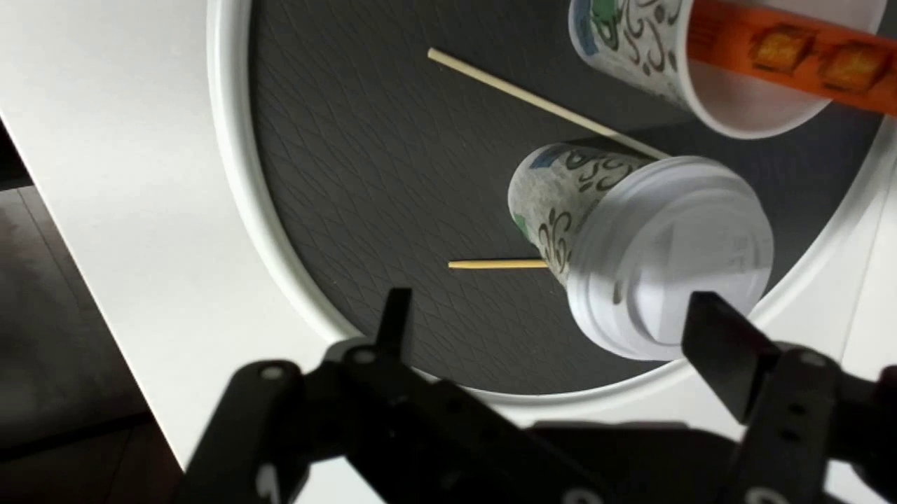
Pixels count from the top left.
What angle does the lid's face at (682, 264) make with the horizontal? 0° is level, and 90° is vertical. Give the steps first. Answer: Normal (right, down, forward): x=0.22, y=0.33, z=-0.92
Up: x=0.25, y=0.40, z=-0.88
Result: 5 degrees.
